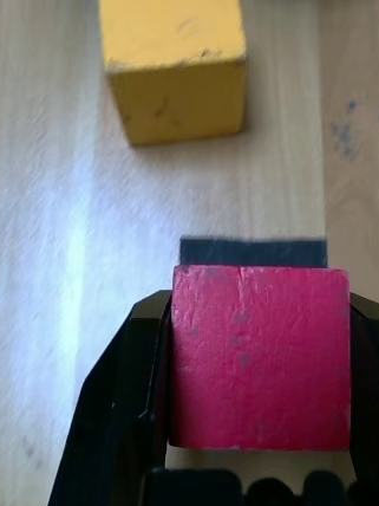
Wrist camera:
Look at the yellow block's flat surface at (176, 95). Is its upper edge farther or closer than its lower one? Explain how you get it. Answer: Normal (right, down, forward): x=0.12, y=0.90, z=-0.41
Result: closer
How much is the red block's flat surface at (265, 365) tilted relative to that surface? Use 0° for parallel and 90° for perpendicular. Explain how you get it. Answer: Normal (right, down, forward): x=-0.03, y=-0.18, z=-0.98
Other normal: x=0.12, y=0.90, z=-0.41
Result: 76°
